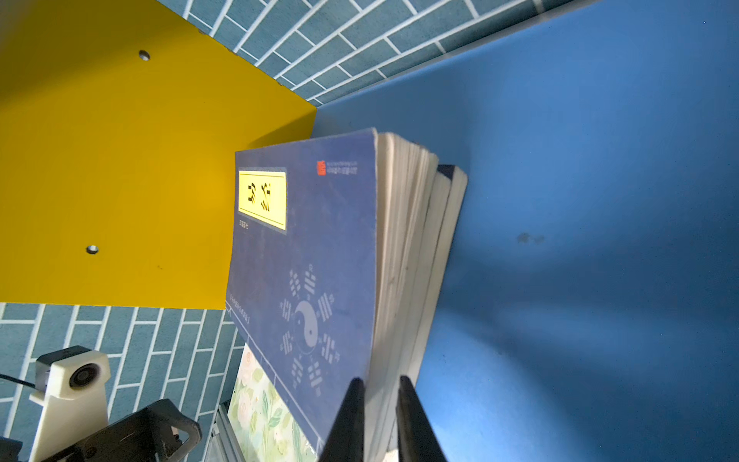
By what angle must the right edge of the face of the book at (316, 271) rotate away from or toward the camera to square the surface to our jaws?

turn it away from the camera by 49 degrees

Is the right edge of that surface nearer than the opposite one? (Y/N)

Y

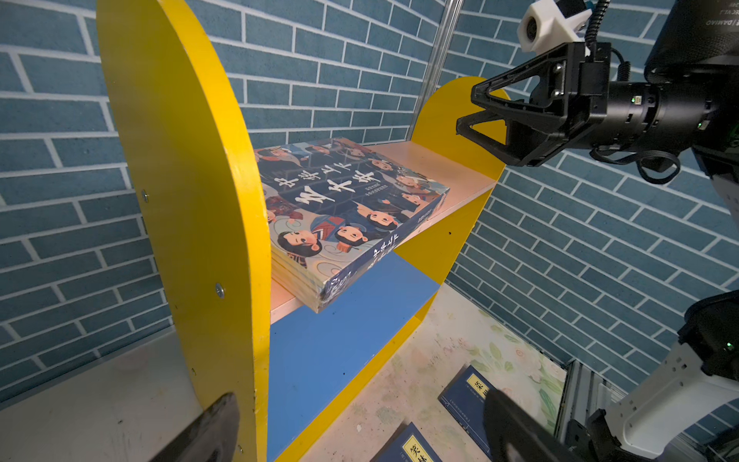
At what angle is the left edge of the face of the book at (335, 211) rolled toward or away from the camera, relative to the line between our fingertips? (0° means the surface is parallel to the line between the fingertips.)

toward the camera by 11 degrees

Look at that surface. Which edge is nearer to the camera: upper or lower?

the lower edge

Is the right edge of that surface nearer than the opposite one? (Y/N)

N

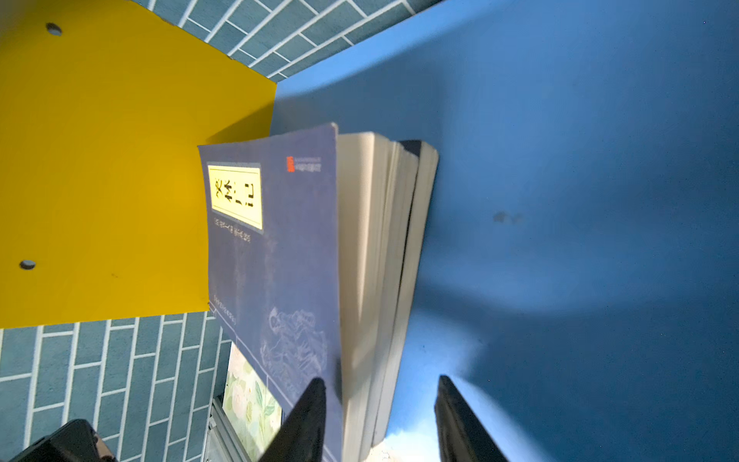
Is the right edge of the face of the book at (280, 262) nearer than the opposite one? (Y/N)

Y

